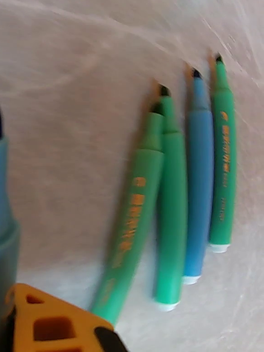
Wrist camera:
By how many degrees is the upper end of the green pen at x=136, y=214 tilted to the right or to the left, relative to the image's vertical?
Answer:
15 degrees to the right
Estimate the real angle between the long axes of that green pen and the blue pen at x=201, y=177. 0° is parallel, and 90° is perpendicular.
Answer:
11 degrees
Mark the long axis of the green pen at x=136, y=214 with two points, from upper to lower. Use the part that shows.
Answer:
x=157, y=103 and x=99, y=320
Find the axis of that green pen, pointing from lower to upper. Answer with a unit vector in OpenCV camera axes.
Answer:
x=0.21, y=-0.97, z=0.10
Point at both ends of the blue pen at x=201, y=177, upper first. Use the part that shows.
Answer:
x=194, y=69 and x=188, y=284
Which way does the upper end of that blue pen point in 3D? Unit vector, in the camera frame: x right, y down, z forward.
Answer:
x=0.03, y=-1.00, z=0.07
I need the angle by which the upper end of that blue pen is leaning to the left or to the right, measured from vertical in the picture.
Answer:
2 degrees to the right
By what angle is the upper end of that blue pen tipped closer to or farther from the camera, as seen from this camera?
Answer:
4 degrees farther from the camera
